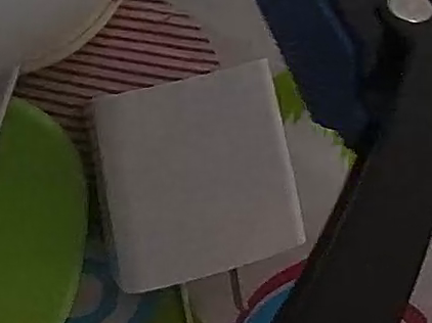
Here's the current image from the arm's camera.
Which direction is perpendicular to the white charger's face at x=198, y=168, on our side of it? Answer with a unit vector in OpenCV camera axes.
(0.27, 0.05, -0.96)
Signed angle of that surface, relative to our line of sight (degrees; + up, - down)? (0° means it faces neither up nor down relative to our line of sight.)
-3
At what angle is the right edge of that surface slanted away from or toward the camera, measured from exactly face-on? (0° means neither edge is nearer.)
14° away
